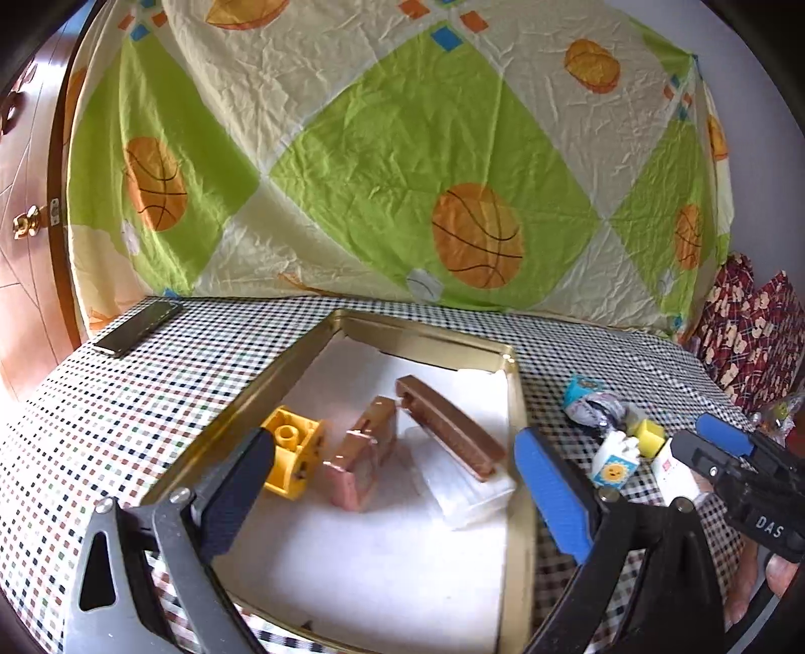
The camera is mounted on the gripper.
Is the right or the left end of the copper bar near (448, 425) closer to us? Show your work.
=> Ends: right (500, 469); left (396, 380)
Axis, left to right (right, down, forward): x=0.58, y=0.38, z=-0.72
Result: Right.
